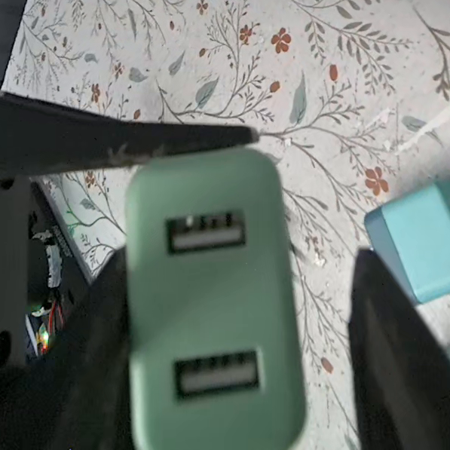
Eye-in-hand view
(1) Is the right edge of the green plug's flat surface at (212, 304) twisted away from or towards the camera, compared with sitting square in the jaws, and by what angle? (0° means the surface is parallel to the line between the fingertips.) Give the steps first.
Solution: Normal (right, down, forward): [-0.01, 0.12, -0.99]
Line between the fingertips: [1.00, 0.00, -0.03]
Result: Away by 1°.
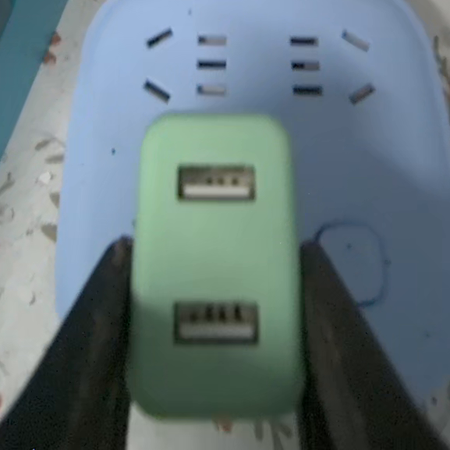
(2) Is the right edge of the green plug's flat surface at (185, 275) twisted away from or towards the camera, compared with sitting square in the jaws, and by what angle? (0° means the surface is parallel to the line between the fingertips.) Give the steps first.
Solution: Normal (right, down, forward): [0.02, 0.00, -1.00]
Line between the fingertips: [1.00, -0.01, 0.03]
Result: 0°.
